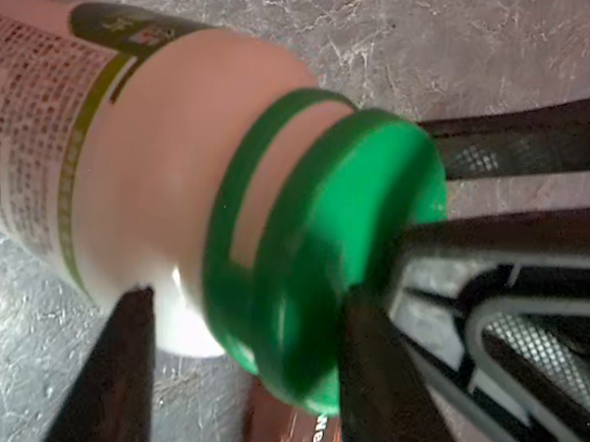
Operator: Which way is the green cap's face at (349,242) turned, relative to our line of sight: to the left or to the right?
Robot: To the right.
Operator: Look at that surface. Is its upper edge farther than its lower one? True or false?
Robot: False.
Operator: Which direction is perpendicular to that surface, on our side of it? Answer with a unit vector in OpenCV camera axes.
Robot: (0.69, 0.30, -0.66)
